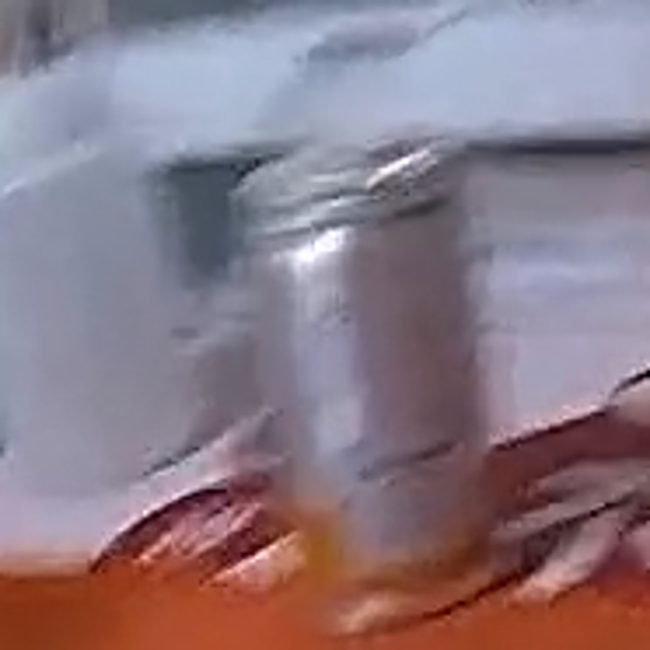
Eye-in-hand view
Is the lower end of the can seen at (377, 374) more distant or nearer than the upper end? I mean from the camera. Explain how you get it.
Ends: lower (416, 611); upper (343, 140)
Axis, upper to lower (right, down, forward): x=0.19, y=0.96, z=0.20
Result: more distant
